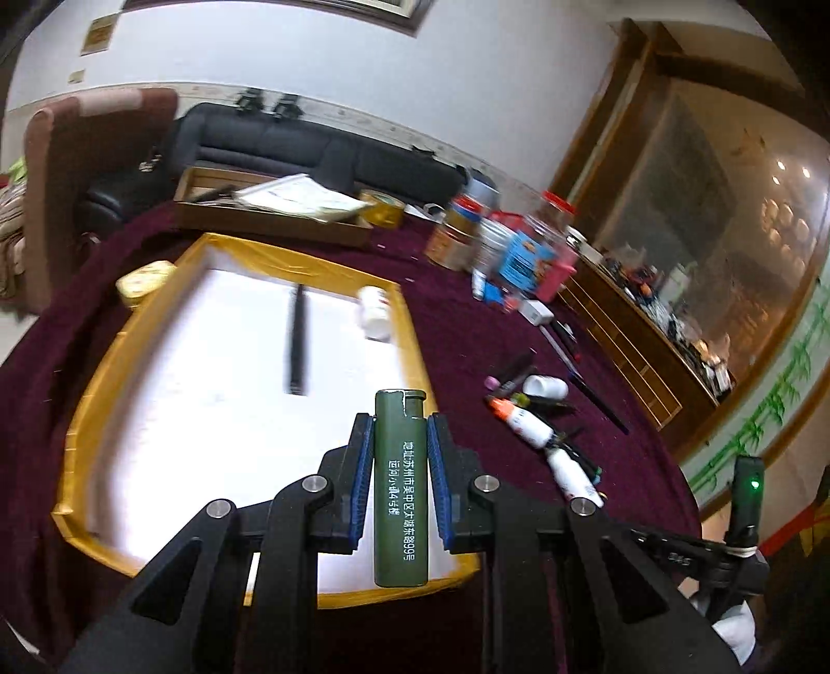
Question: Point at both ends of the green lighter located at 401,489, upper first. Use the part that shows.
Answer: 400,388 and 402,588

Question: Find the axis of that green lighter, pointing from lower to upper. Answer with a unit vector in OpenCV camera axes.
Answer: (-0.03, -0.90, 0.43)

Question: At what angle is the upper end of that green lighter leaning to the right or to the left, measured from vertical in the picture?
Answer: Left by 1°

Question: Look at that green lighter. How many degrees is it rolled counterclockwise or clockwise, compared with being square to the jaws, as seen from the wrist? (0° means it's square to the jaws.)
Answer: CCW by 1°

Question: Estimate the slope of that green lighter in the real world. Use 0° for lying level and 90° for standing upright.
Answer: 25°

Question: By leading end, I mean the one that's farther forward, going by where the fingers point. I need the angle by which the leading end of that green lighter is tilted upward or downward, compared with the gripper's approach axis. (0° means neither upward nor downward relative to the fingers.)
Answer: Up by 50°

